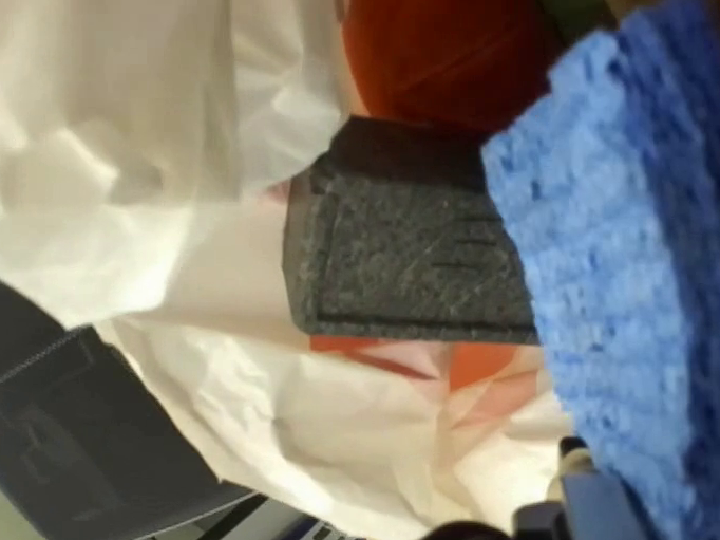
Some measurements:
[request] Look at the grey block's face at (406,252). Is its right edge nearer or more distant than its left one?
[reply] more distant
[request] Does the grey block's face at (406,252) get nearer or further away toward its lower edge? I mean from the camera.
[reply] further away
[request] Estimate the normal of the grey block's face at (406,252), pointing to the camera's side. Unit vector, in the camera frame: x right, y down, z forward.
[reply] [0.10, 0.47, -0.88]
